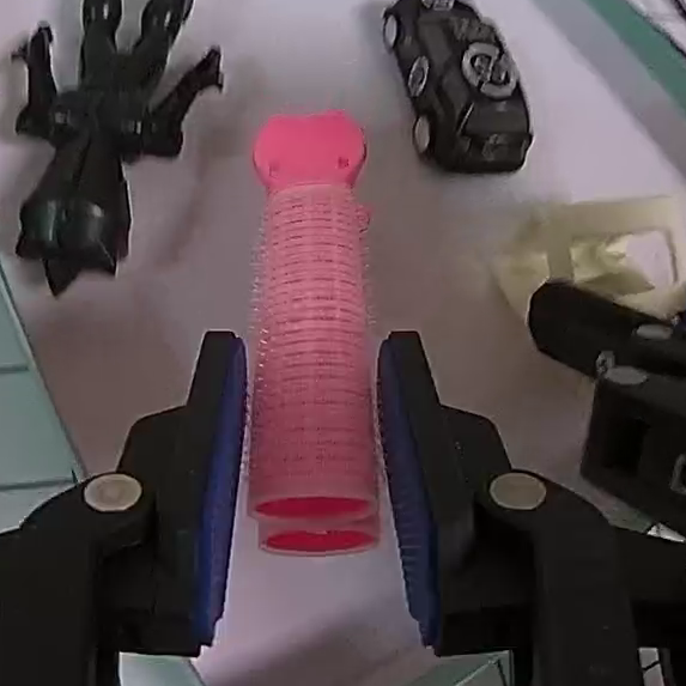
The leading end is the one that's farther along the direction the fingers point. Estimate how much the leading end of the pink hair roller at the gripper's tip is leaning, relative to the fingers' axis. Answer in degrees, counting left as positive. 0
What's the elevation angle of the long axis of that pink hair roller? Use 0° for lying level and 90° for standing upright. 13°
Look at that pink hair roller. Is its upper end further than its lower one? yes
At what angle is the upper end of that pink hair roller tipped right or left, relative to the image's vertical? 1° left
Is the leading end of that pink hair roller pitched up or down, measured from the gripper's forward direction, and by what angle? 27° up
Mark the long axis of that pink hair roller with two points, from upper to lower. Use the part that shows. (308, 111) and (318, 555)
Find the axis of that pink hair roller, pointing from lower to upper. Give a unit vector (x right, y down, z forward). [-0.04, -0.83, 0.56]
